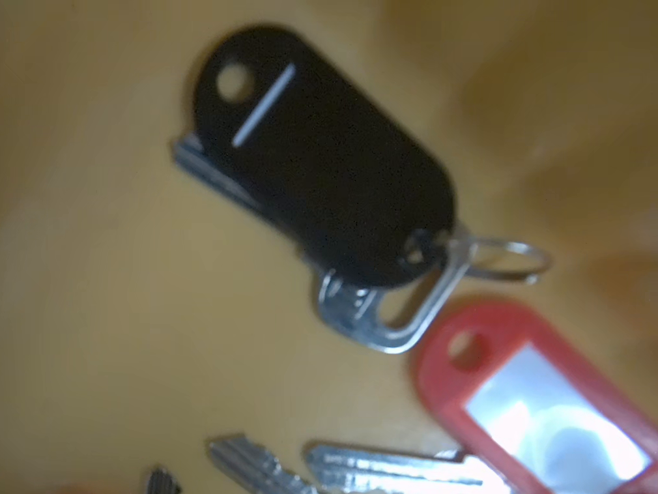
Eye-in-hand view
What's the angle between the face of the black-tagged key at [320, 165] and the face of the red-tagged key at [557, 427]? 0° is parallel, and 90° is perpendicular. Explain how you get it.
Normal (right, down, forward): (0.24, -0.17, -0.95)
Other normal: (0.20, -0.09, -0.98)
Result: 6°
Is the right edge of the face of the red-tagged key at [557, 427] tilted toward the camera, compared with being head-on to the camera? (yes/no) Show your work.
Normal (right, down, forward): (0.20, -0.09, -0.98)
Result: No
